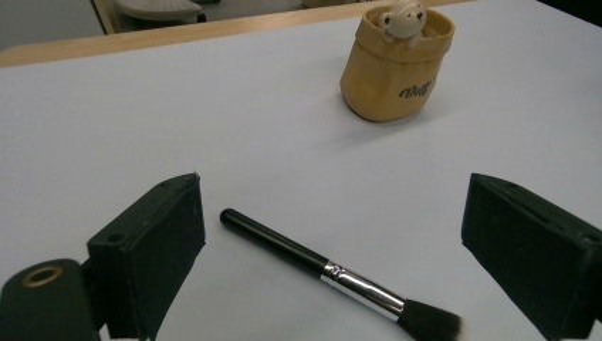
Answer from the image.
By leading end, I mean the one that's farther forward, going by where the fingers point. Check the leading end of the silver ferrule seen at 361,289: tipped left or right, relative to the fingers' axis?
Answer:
left
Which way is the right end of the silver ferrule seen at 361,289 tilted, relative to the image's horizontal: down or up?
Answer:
down
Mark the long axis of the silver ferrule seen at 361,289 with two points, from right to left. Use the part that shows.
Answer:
401,310 and 323,269
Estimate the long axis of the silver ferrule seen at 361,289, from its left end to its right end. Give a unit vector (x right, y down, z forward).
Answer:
x=0.87, y=0.39, z=-0.29
